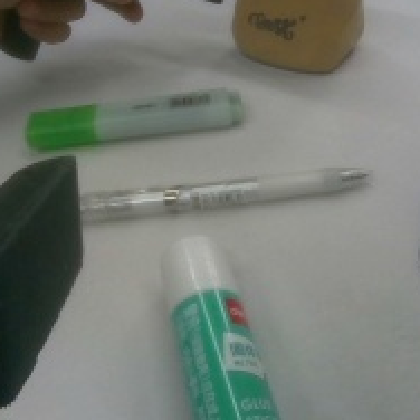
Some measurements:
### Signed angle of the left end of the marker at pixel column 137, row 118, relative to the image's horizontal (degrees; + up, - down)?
-7

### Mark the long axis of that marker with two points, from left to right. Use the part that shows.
column 26, row 132 and column 242, row 106

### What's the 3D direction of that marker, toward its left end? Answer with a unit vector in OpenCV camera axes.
x=-0.99, y=0.13, z=-0.02

